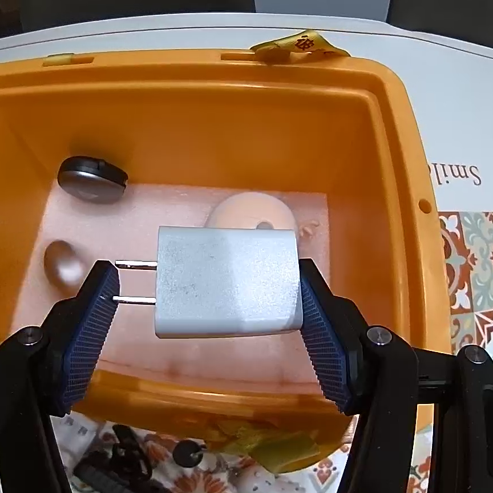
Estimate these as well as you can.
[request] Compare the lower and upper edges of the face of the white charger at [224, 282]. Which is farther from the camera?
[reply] upper
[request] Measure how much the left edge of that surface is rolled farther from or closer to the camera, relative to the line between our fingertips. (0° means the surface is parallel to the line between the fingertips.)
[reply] closer by 3°
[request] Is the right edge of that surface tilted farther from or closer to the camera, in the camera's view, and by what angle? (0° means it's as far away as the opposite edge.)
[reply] farther by 7°
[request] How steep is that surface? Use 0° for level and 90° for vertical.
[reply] 9°
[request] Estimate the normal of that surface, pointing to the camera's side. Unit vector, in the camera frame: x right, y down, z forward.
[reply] x=0.17, y=-0.30, z=-0.94
